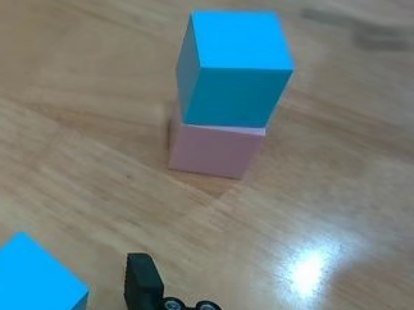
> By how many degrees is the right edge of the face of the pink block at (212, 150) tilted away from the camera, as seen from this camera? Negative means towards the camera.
0
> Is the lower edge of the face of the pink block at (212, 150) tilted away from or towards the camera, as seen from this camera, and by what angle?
53° away
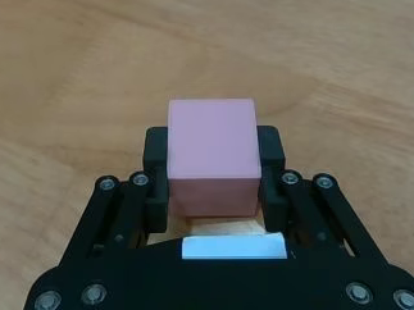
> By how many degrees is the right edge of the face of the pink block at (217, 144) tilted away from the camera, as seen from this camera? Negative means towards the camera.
-1
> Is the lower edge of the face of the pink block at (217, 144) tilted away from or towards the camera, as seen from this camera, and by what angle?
35° towards
